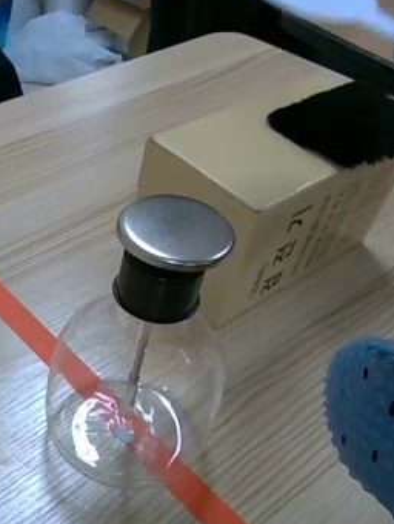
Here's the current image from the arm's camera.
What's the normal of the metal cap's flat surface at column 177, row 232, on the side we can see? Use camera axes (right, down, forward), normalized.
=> [0.21, -0.75, -0.63]
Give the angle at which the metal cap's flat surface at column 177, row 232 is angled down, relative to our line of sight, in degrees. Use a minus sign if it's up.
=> -53
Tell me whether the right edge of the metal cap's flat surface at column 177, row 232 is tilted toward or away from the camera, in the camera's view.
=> away from the camera
